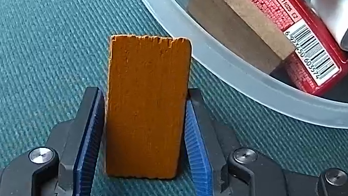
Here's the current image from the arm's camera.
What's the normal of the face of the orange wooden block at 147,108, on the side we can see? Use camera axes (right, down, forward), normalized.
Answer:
x=0.11, y=0.33, z=-0.94
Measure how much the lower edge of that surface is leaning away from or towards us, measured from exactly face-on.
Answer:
Away by 21°.
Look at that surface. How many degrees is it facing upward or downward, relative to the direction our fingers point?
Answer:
Up by 11°.
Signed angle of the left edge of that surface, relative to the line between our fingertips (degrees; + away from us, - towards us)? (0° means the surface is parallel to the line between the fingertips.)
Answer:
0
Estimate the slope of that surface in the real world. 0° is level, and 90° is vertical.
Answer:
43°.
